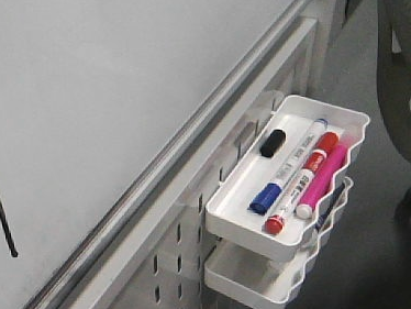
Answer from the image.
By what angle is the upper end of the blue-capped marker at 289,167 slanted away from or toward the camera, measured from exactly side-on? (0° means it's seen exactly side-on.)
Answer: away by 47°
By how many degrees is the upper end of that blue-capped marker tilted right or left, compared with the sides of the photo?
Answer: right by 36°
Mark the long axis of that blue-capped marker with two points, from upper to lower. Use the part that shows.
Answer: 324,119 and 256,213
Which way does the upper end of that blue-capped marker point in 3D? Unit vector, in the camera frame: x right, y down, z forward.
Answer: [0.47, -0.57, 0.68]
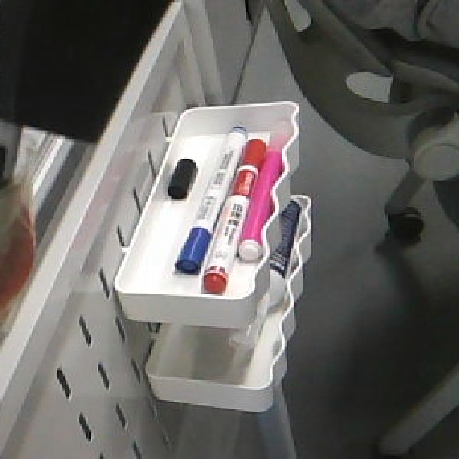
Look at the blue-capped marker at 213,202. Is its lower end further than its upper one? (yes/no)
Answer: no
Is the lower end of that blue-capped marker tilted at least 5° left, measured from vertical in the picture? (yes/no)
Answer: yes
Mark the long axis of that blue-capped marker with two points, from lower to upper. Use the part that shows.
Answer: 185,273 and 242,126
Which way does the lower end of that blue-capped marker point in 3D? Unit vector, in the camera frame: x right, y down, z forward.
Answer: [-0.21, 0.66, -0.72]
